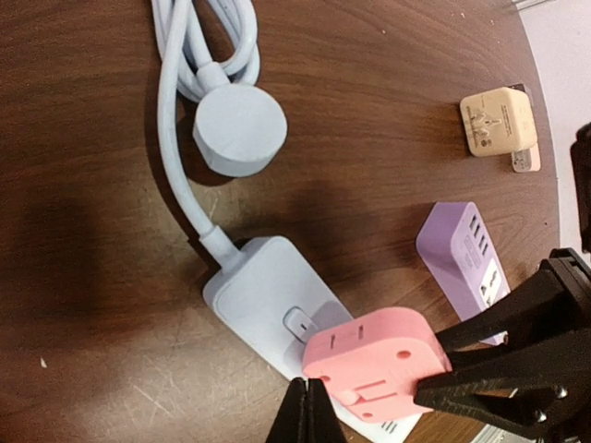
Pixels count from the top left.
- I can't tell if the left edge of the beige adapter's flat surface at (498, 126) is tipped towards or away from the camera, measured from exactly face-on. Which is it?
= away from the camera
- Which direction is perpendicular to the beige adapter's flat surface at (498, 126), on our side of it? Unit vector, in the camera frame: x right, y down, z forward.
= x=-0.83, y=0.28, z=-0.47
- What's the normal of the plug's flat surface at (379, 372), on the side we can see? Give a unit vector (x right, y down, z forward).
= x=-0.19, y=0.45, z=-0.87
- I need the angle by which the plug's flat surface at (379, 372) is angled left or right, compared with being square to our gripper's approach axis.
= 9° left
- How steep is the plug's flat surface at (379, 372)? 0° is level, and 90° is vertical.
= 49°
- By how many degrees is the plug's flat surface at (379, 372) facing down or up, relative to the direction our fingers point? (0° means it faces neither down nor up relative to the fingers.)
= 5° down
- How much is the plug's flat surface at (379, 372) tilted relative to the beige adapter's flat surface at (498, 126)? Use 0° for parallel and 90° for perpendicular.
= 45°
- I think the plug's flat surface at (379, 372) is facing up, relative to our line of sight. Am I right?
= no
